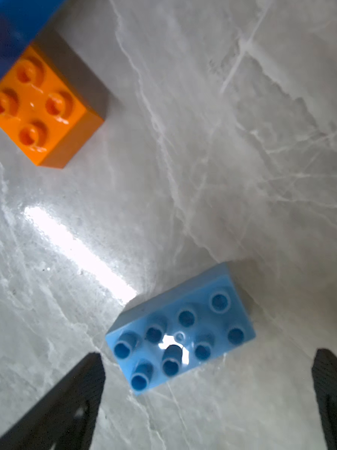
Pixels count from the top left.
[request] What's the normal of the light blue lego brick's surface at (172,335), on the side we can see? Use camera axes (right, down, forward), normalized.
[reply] [-0.20, 0.05, -0.98]
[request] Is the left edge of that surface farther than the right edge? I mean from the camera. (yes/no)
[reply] Yes.
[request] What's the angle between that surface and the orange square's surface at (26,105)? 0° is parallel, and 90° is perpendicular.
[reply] 13°.
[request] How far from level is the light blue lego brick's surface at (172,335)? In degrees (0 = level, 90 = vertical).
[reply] 6°.
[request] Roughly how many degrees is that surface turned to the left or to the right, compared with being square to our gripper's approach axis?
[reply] 4° left.
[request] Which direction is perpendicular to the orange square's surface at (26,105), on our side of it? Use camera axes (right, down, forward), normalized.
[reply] [-0.07, 0.22, -0.97]
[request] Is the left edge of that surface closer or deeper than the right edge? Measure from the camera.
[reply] Deeper.
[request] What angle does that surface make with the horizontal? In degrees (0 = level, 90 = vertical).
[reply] 7°.
